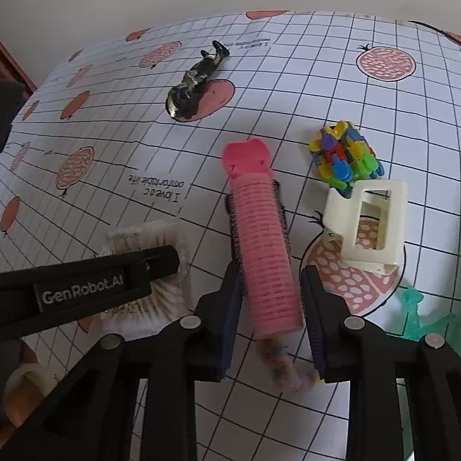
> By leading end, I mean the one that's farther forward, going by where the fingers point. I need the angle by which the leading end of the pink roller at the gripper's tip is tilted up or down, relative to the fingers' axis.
Up by 46°
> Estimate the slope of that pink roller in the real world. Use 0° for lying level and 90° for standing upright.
0°
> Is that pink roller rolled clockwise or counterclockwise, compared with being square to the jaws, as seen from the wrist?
Counterclockwise
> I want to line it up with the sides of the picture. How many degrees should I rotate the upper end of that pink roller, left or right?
Turn it right by 11°
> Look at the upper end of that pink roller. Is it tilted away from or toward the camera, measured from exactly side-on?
Away from the camera
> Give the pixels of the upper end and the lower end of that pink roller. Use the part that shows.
(x=244, y=140) and (x=281, y=335)
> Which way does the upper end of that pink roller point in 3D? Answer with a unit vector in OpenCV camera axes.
(-0.12, -0.91, 0.40)
